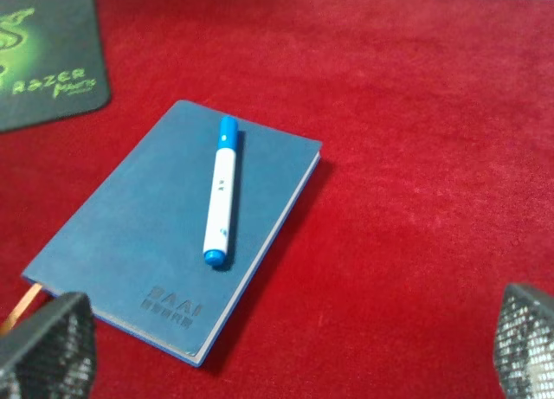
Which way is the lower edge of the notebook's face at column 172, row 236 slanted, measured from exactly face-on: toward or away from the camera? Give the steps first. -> Normal (right, down, forward): (-0.06, -0.61, -0.79)
Result: toward the camera
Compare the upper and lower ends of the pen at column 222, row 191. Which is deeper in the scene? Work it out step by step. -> Ends: upper column 231, row 116; lower column 213, row 266
Axis, lower to upper (right, down, forward): (0.03, -0.79, 0.61)
Result: the upper end
